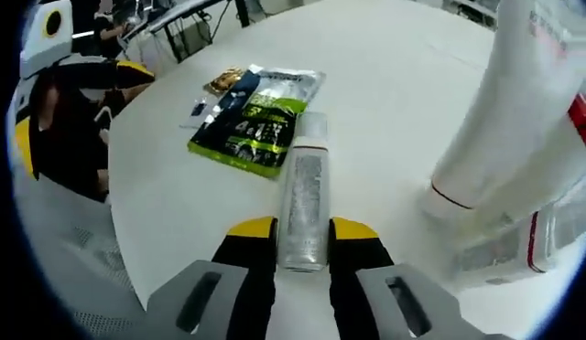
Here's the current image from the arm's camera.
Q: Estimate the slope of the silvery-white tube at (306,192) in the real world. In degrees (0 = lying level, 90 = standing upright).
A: 5 degrees
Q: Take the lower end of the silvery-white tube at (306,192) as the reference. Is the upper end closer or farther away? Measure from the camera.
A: farther away
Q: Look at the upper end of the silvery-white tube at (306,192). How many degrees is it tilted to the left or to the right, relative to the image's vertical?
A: 4 degrees right
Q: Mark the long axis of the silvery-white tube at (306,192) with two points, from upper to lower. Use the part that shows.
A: (311,113) and (300,270)
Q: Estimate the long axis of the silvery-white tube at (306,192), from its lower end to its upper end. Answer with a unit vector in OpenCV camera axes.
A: x=0.10, y=-0.83, z=0.55
